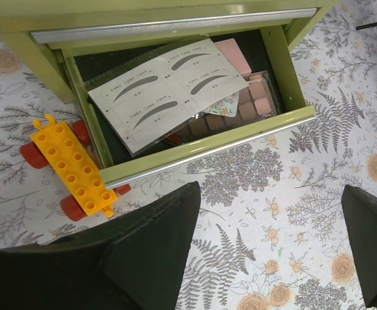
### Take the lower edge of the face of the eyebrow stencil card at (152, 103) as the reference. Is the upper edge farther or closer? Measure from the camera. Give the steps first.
Normal (right, down, forward): x=-0.09, y=-0.26, z=-0.96
Result: Farther.

